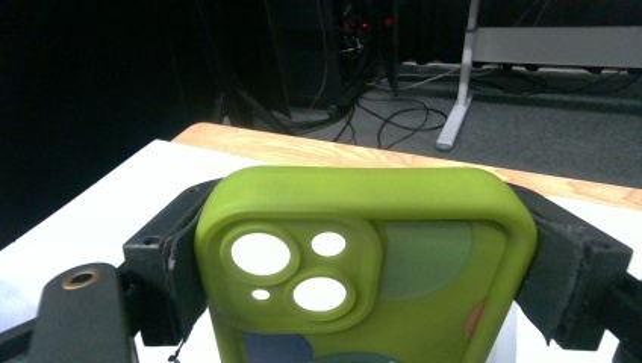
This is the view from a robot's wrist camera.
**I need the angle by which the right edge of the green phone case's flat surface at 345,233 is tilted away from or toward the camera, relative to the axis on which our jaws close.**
Away by 1°

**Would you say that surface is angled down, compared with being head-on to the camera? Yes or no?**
Yes

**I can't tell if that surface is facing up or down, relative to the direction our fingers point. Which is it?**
Down

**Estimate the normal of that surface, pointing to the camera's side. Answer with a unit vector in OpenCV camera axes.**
x=0.02, y=0.44, z=-0.90

